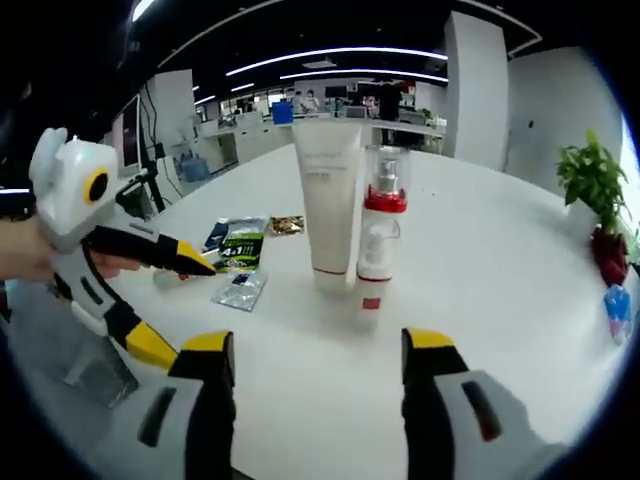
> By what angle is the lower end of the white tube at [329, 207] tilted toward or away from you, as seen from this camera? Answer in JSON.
{"direction": "away", "degrees": 30}
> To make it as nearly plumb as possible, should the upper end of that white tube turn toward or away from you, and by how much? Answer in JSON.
{"turn": "toward", "degrees": 2}
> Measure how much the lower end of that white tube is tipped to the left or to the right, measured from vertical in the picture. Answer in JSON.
{"direction": "right", "degrees": 2}
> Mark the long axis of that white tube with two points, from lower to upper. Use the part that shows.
[331, 292] and [325, 121]
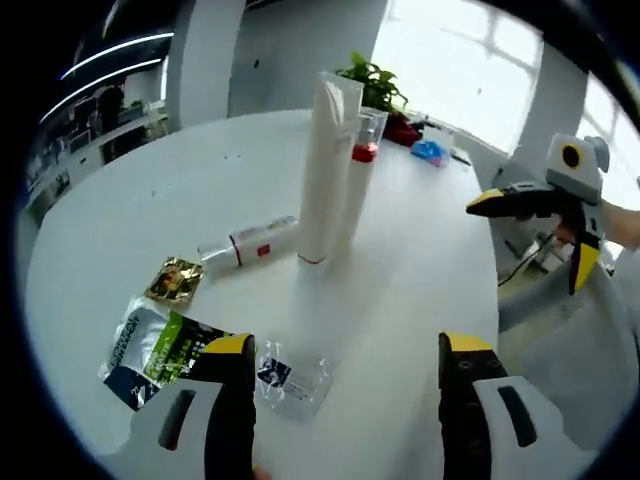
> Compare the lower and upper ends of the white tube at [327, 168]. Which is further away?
Lower
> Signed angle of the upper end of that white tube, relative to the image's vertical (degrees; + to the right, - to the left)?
8
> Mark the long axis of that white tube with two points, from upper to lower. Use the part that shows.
[341, 74] and [315, 264]
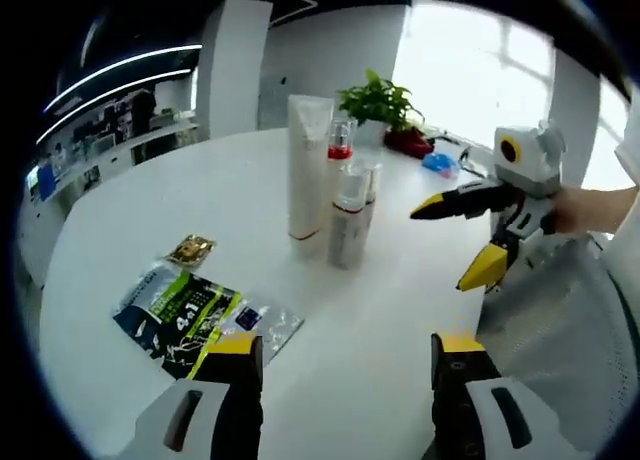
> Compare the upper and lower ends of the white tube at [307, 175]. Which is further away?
Lower
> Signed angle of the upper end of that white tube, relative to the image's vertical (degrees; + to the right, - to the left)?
3
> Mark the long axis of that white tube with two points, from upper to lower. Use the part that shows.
[313, 95] and [305, 257]
